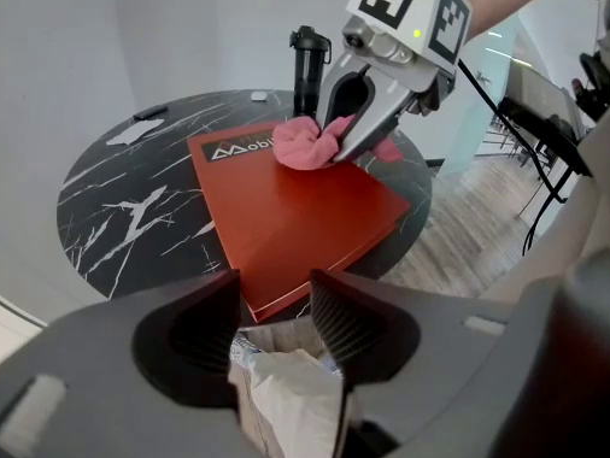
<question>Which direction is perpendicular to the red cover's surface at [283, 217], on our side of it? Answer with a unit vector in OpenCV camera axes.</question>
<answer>(0.14, -0.58, -0.80)</answer>
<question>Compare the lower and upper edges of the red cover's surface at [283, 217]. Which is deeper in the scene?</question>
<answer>Upper</answer>
